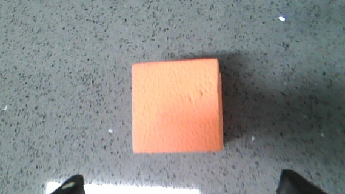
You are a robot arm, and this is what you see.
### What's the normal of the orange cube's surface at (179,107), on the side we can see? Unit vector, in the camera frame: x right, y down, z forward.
x=-0.18, y=-0.12, z=-0.98

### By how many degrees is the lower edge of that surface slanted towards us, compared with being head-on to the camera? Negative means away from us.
5

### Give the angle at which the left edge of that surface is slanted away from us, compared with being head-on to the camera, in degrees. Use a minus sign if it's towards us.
9

